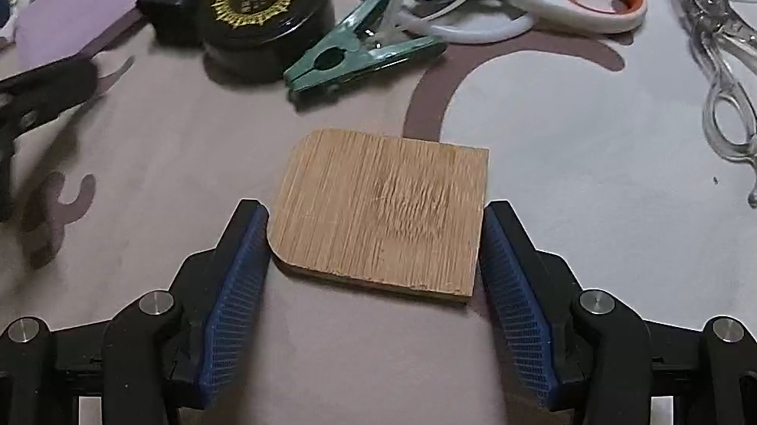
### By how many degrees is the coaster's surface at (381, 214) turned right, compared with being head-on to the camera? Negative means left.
-5

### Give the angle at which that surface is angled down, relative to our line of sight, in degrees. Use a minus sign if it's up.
-21

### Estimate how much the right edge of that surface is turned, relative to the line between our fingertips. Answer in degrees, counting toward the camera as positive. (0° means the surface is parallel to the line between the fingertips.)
5

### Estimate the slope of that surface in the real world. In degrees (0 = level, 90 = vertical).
1°.

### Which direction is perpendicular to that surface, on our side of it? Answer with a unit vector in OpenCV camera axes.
[-0.08, -0.35, -0.93]

